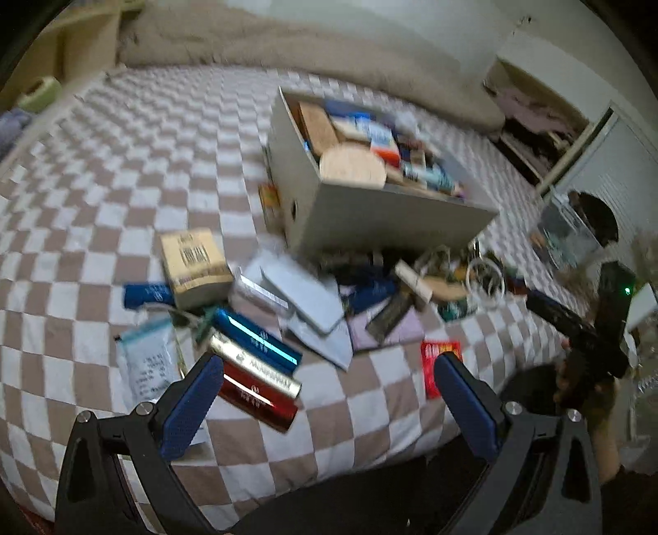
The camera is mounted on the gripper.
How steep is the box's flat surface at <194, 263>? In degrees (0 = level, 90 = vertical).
13°

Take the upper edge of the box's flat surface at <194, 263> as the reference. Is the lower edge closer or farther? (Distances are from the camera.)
closer

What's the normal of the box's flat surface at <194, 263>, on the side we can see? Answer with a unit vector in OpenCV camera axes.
[0.36, -0.70, -0.61]

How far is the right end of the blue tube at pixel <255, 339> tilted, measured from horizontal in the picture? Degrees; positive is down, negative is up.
34

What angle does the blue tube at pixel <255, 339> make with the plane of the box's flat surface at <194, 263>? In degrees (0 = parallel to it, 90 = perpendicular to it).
3°

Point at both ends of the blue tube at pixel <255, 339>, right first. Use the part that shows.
<297, 366> and <215, 311>

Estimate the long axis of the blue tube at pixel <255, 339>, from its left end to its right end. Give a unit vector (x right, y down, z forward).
[0.84, 0.54, -0.02]

